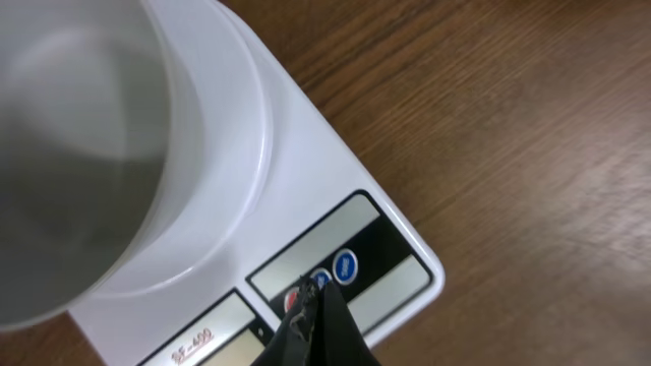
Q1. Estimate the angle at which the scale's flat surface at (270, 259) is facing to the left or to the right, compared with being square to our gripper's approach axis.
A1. 1° to the left

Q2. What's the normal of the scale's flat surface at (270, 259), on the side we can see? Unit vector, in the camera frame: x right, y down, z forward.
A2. x=-0.02, y=0.05, z=-1.00

